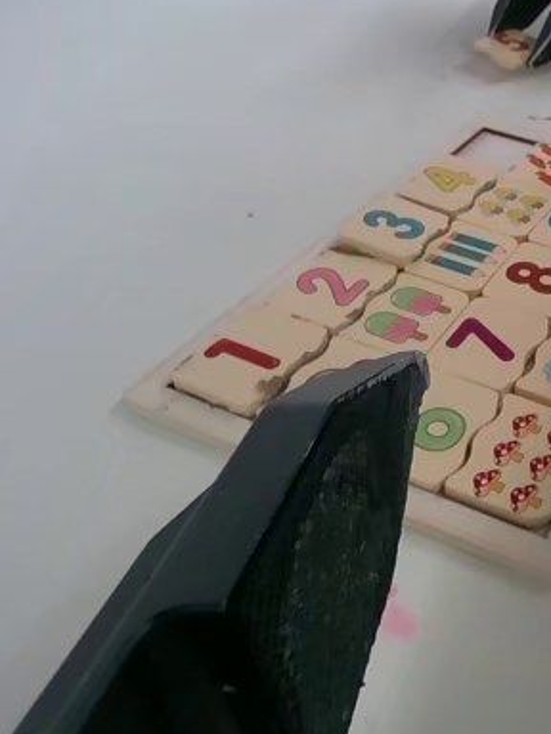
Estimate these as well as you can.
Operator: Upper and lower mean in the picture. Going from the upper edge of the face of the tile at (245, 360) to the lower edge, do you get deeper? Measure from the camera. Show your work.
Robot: Normal (right, down, forward): x=-0.16, y=-0.72, z=-0.68
Result: no
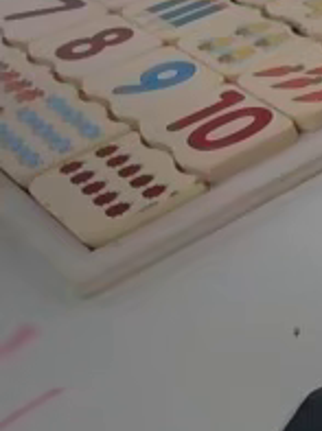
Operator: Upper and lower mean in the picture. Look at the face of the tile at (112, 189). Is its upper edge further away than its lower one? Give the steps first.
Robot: Normal (right, down, forward): x=-0.41, y=-0.76, z=-0.51
Result: yes
